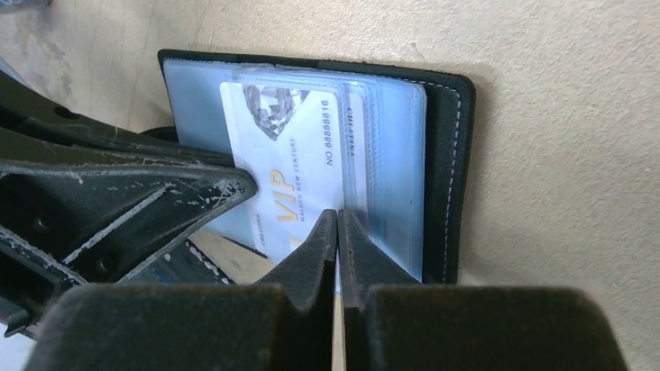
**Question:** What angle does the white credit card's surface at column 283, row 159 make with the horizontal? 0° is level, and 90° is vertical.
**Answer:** 5°

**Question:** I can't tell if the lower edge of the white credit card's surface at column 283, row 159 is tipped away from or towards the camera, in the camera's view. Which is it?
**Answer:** away from the camera

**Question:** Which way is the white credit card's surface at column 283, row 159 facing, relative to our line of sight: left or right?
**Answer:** left

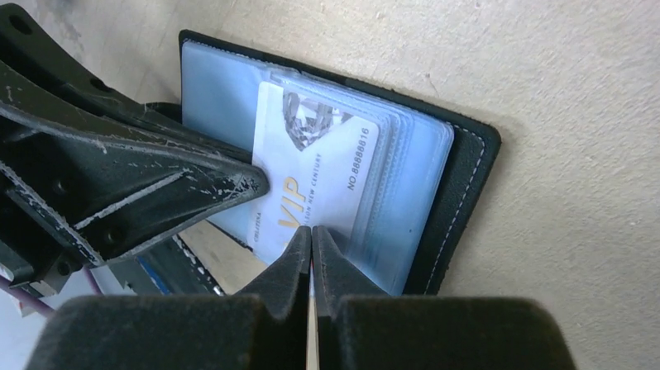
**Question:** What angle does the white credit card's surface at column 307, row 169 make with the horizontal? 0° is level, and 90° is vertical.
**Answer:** 3°

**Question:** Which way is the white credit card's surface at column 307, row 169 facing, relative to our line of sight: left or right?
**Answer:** left

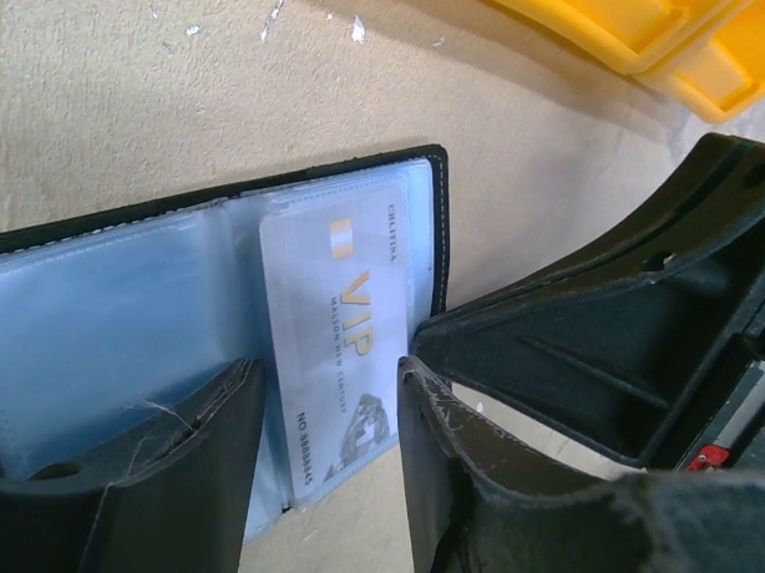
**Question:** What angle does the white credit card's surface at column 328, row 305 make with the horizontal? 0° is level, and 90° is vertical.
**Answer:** 2°

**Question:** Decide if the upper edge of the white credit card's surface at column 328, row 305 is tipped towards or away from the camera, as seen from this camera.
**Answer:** towards the camera

